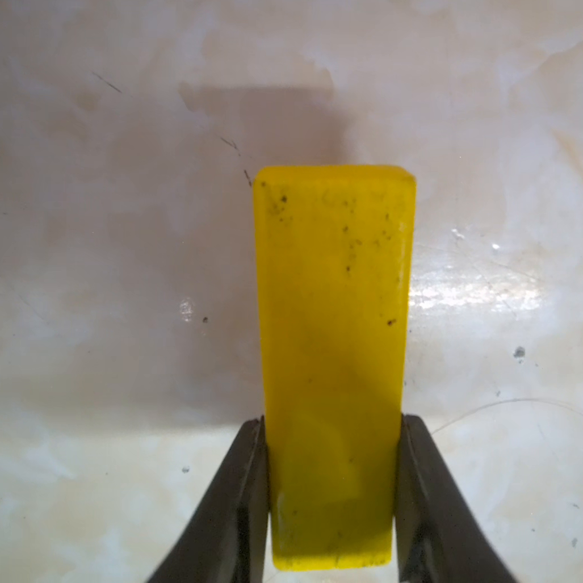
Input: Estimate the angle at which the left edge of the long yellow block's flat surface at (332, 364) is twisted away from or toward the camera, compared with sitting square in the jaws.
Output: Toward the camera by 3°.
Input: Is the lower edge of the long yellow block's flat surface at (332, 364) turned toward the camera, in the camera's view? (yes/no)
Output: No.
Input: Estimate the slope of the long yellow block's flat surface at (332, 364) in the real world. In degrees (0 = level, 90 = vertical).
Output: 1°.
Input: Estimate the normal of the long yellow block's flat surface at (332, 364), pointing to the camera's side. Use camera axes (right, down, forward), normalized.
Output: x=-0.03, y=0.42, z=-0.91
